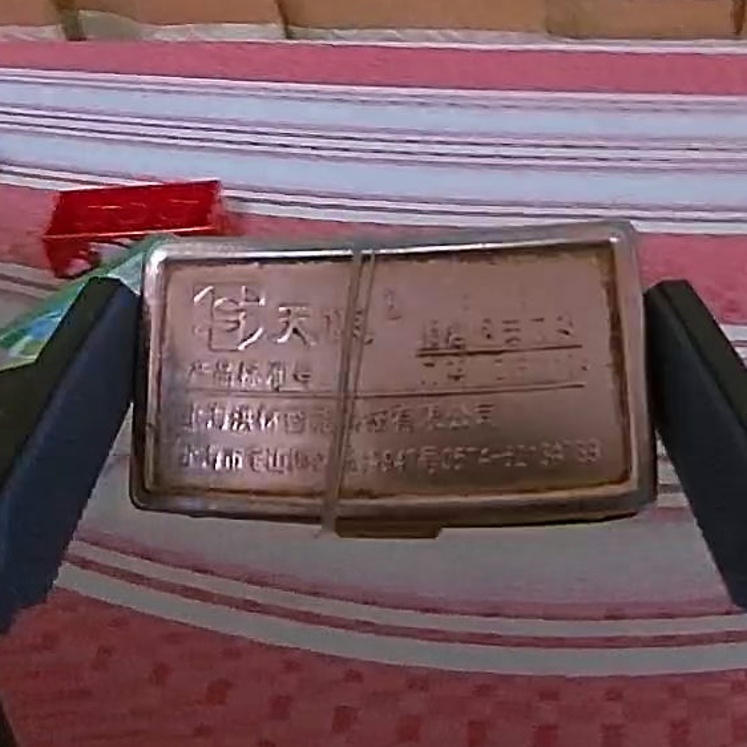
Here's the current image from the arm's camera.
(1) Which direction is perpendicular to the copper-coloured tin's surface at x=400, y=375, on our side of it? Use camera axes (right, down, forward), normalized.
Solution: x=-0.15, y=-0.25, z=-0.96
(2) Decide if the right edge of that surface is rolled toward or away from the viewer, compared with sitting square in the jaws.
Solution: toward the viewer
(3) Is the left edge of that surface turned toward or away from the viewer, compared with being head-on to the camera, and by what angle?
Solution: 7° away from the viewer
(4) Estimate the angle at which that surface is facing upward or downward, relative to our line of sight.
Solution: 14° upward
